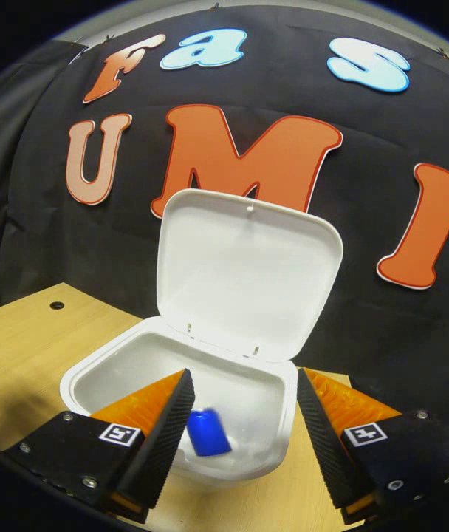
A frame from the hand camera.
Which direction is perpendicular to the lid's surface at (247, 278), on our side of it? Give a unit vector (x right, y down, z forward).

(-0.39, 0.32, -0.86)

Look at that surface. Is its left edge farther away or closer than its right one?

Farther away.

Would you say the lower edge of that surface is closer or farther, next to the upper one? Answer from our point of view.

Farther.

